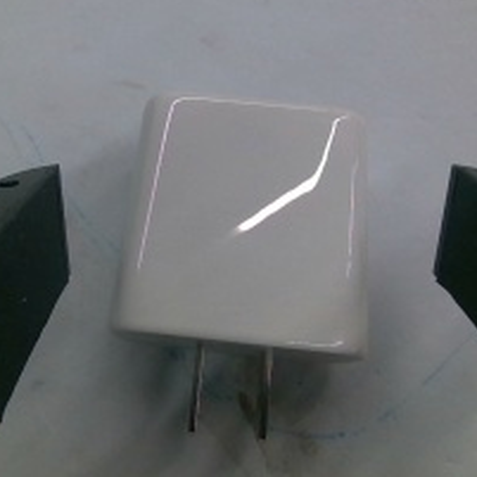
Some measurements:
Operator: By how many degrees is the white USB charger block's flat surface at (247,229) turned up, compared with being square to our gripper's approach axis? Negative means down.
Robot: 38
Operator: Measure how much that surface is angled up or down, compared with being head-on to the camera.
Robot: 16° up
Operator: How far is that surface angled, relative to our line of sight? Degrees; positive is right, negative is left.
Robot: 5
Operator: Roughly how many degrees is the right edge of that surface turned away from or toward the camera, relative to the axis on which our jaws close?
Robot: 0°
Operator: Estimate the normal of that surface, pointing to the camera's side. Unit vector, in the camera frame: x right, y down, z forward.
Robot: [0.06, -0.26, -0.96]
